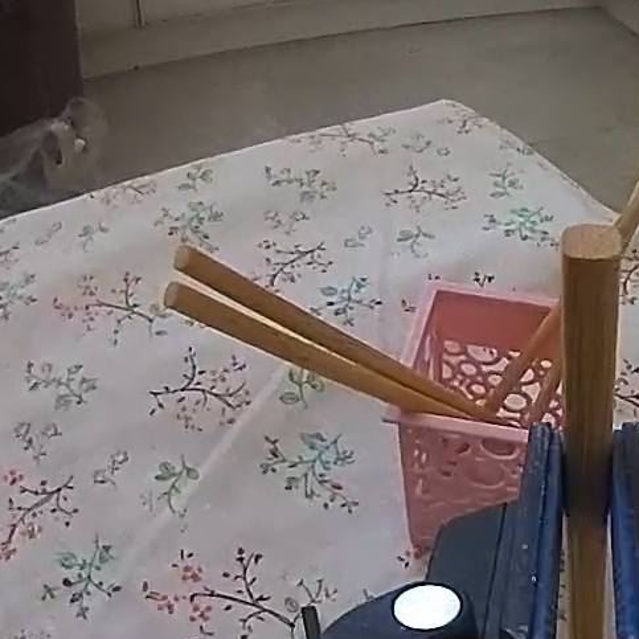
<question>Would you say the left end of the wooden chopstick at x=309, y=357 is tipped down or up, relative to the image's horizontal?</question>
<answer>up</answer>
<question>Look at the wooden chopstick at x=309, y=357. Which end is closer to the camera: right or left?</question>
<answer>left</answer>
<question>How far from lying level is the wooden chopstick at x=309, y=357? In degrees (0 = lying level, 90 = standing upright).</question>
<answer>50 deg</answer>
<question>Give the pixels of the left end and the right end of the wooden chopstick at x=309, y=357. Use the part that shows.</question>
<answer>x=165, y=289 and x=456, y=419</answer>
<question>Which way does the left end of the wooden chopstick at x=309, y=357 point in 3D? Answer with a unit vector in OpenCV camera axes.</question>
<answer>[-0.65, -0.32, -0.69]</answer>
